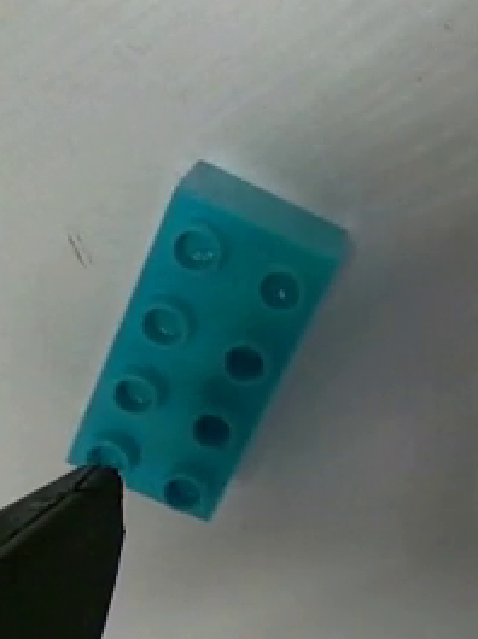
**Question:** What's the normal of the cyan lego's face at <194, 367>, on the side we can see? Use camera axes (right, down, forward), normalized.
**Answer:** [-0.17, 0.38, -0.91]

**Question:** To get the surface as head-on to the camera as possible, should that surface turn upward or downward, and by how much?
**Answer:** Turn it up by 26°

